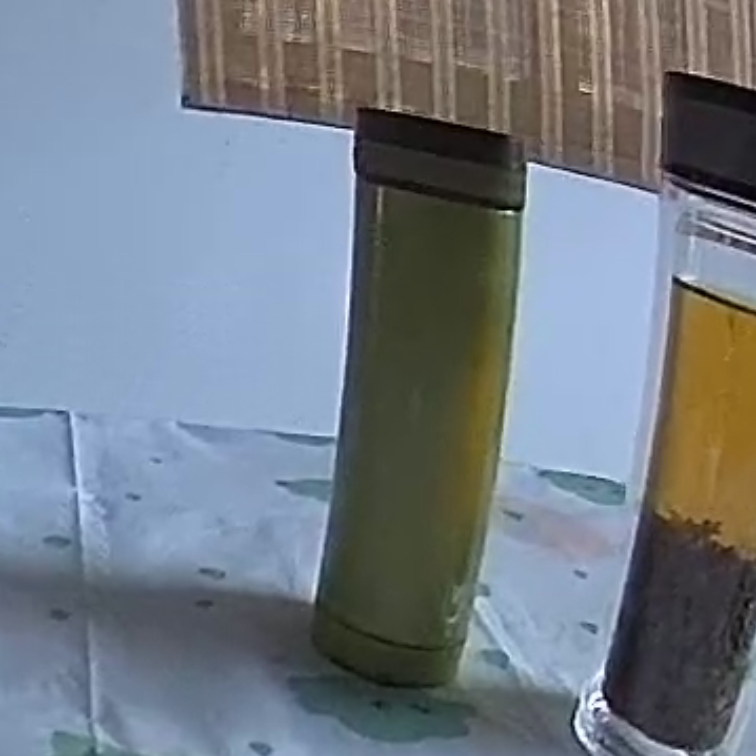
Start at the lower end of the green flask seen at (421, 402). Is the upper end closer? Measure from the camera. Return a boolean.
True
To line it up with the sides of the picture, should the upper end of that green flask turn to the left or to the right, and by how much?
Turn it left by 7 degrees
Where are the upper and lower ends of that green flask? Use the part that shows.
(439, 121) and (375, 681)
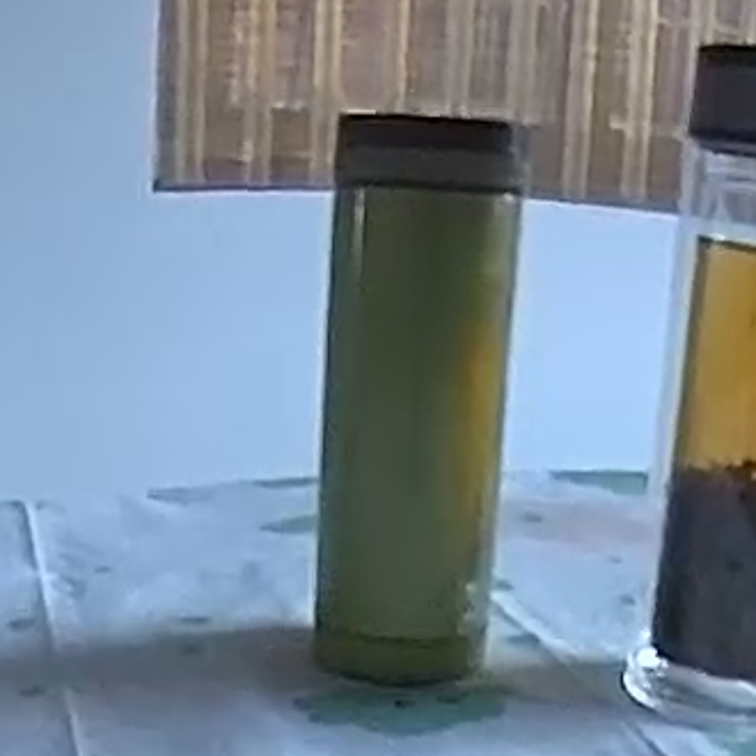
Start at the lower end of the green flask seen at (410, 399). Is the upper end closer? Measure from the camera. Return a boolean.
True
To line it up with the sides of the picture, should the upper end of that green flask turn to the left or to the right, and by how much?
Turn it left by 3 degrees
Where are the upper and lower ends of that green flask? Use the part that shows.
(424, 113) and (398, 688)
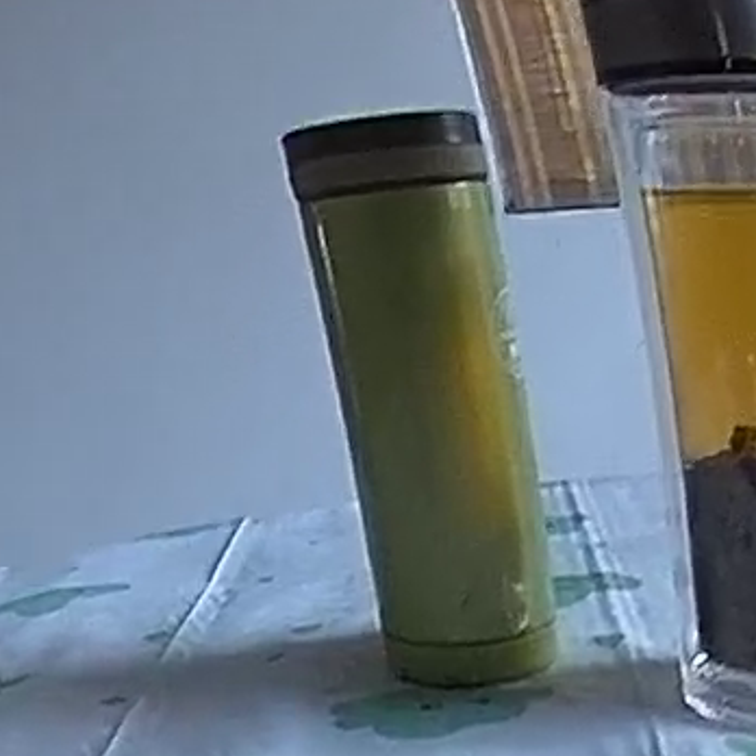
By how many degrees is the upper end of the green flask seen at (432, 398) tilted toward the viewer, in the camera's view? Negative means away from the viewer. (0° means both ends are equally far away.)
7
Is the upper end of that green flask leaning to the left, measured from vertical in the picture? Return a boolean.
True
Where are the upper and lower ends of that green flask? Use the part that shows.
(381, 114) and (469, 687)
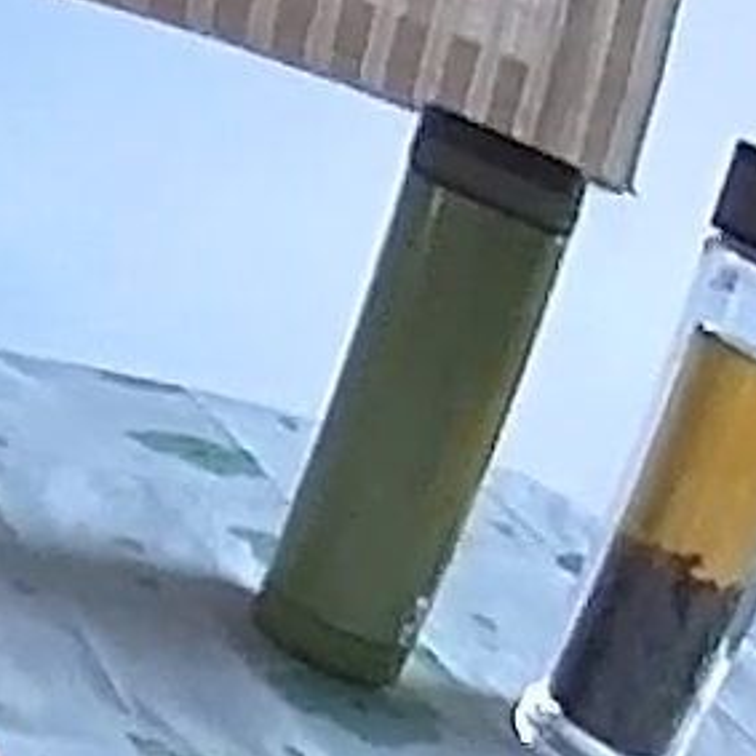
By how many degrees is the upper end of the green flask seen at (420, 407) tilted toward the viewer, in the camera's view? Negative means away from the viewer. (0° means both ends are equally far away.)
8
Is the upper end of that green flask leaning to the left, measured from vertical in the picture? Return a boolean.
False
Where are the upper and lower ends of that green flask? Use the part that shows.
(505, 136) and (317, 672)
